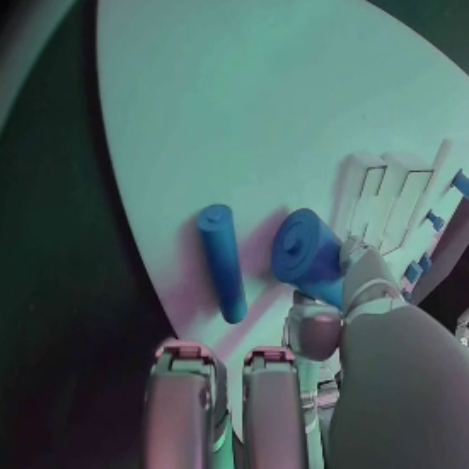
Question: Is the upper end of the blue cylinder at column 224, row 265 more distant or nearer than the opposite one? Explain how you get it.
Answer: Ends: upper column 212, row 204; lower column 238, row 323
Axis, lower to upper (right, down, forward): (-0.15, -0.79, -0.60)
Result: nearer

